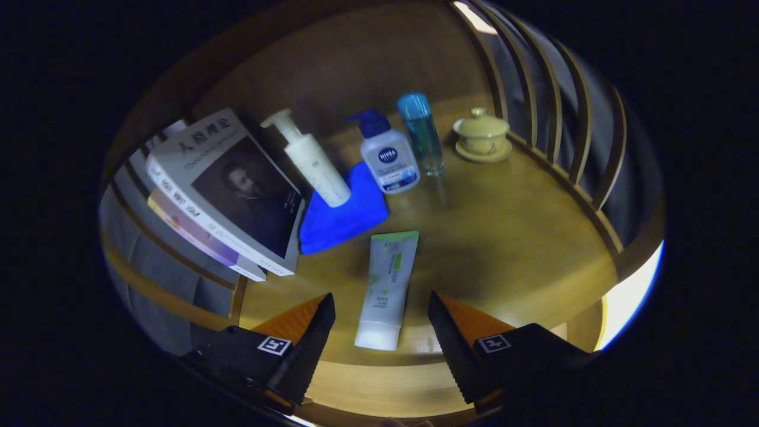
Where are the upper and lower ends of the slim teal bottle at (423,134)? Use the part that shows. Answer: (408,92) and (435,176)
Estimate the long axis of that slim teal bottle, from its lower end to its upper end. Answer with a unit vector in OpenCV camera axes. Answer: (-0.36, -0.55, -0.75)
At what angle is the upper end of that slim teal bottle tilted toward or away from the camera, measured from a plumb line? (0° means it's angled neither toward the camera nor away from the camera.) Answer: Toward the camera by 3 degrees.
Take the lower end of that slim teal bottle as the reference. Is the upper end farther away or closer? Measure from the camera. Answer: Closer.
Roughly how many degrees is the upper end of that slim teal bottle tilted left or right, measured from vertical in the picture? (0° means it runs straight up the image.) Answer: Left by 18 degrees.
